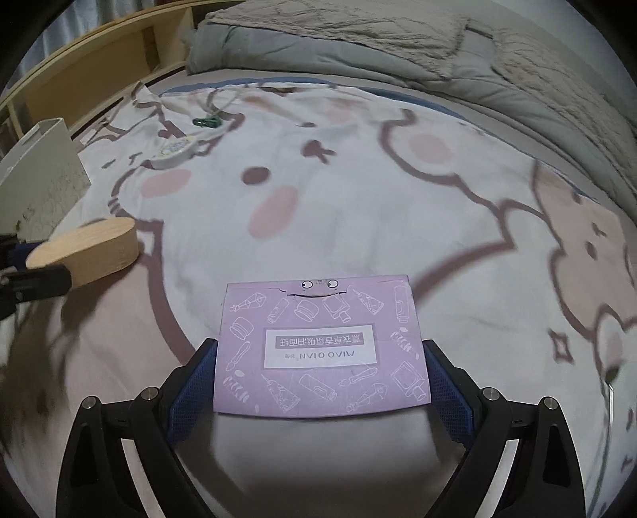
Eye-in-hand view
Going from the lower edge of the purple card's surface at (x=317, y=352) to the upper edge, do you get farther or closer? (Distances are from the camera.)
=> farther
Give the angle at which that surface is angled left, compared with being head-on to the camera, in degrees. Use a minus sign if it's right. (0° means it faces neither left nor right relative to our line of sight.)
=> 3
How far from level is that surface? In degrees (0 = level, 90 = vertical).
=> 3°
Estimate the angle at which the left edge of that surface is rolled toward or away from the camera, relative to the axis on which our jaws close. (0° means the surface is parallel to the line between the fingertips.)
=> 2° away from the camera
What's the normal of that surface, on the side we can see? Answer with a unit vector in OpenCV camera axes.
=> (-0.05, -0.61, -0.79)
